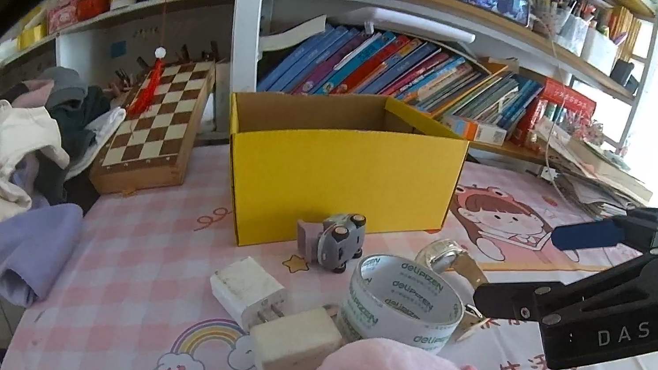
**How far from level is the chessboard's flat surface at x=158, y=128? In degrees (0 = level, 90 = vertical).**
25°.

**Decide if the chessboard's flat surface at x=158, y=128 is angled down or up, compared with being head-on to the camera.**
Up.

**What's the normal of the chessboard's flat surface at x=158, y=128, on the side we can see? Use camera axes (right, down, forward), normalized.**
(0.12, -0.62, -0.77)

